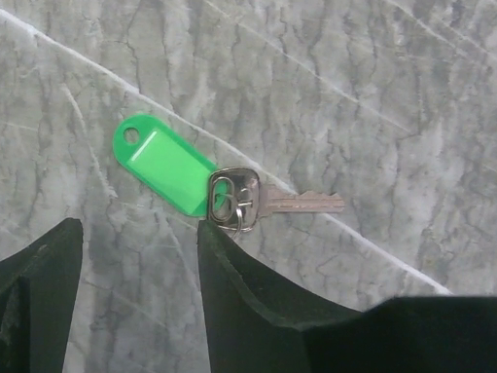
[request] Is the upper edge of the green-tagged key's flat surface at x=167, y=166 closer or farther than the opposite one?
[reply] Closer
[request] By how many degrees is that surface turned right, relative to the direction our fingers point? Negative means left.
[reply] 0
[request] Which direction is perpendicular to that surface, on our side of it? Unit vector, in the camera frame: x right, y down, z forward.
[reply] x=0.21, y=0.19, z=-0.96
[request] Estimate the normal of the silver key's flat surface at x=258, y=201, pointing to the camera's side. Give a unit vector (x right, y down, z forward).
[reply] x=0.22, y=0.23, z=-0.95
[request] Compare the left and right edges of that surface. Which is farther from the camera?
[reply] Right
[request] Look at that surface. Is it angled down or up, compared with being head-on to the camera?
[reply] Down
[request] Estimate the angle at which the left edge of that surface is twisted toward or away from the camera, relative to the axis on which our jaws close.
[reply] 1° toward
